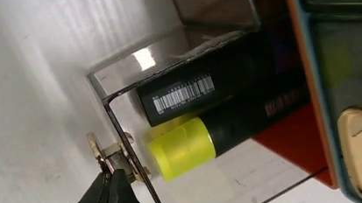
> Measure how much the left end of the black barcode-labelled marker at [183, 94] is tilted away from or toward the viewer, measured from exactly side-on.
12° toward the viewer
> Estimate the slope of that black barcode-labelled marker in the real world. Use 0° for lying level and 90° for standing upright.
5°
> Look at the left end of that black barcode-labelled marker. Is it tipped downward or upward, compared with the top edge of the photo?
downward
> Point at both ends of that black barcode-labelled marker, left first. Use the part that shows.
[154, 106] and [212, 81]
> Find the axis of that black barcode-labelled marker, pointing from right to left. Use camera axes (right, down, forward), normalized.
(-0.90, 0.39, -0.20)
